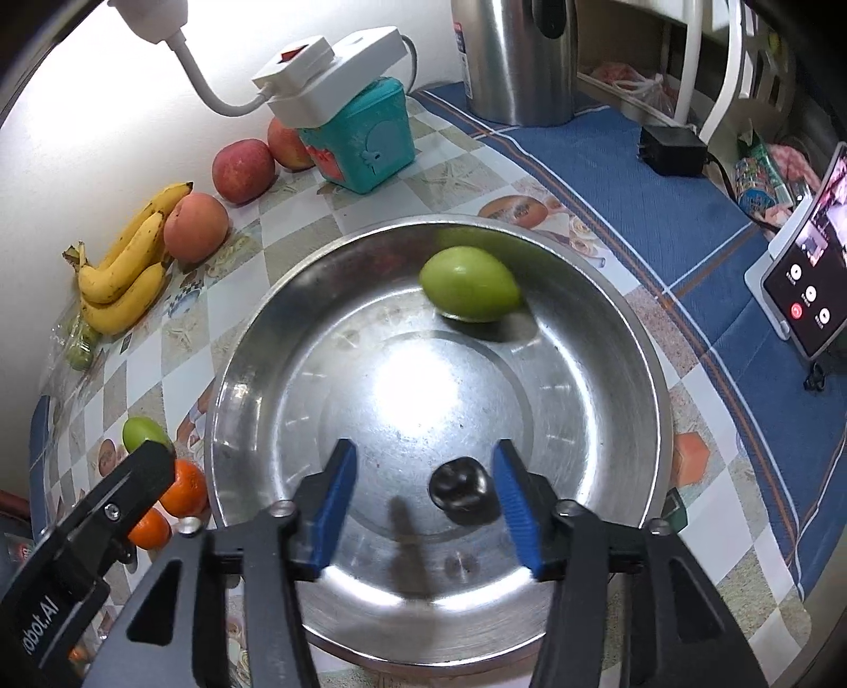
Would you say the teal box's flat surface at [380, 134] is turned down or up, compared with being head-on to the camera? down
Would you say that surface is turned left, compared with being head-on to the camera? no
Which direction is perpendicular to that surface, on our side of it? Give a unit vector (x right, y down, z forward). x=0.72, y=0.60, z=-0.35
